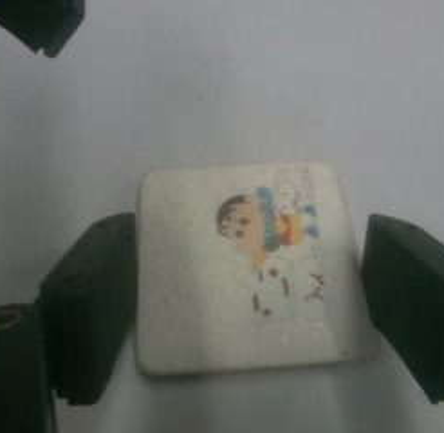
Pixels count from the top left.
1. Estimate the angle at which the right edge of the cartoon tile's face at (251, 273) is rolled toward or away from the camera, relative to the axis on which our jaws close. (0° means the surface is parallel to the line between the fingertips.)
0 degrees.
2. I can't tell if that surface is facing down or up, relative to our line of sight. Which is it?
Up.
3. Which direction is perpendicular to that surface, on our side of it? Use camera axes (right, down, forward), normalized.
[0.02, -0.38, -0.92]
